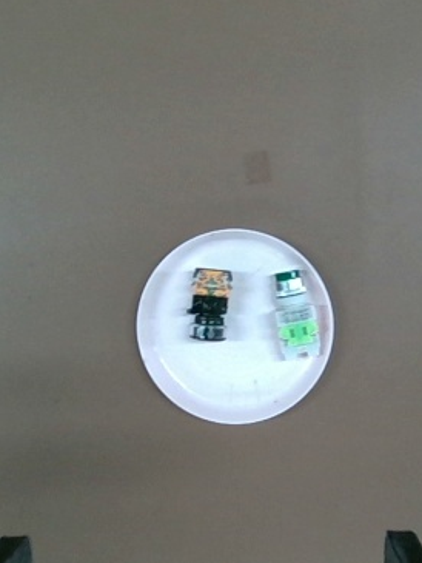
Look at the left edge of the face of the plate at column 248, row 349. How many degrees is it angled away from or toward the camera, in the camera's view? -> 0 degrees
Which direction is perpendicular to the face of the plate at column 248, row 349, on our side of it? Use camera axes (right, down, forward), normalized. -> x=-0.06, y=0.06, z=-1.00
